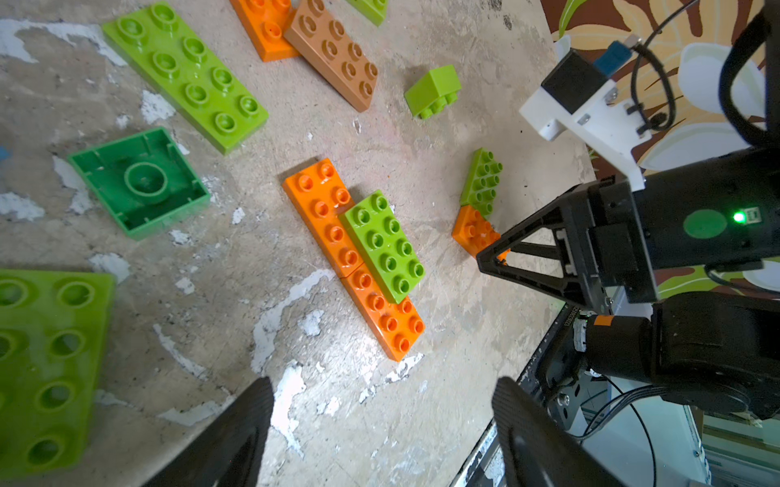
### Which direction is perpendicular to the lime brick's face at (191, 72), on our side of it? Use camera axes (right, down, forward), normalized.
(0.56, -0.12, -0.82)

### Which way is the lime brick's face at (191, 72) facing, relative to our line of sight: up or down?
Up.

